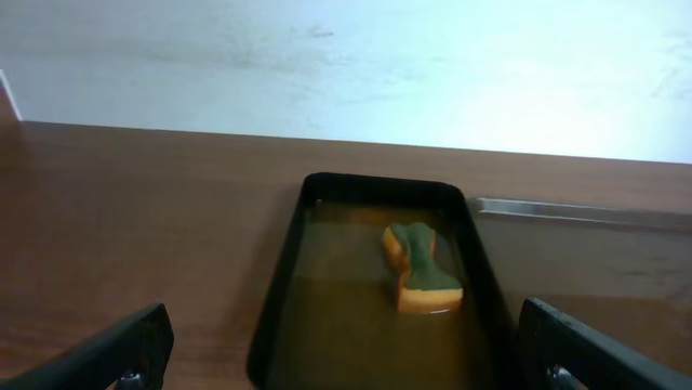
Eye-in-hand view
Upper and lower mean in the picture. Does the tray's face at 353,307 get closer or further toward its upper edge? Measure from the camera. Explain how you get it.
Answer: Normal (right, down, forward): x=0.05, y=-0.83, z=-0.55
Result: further
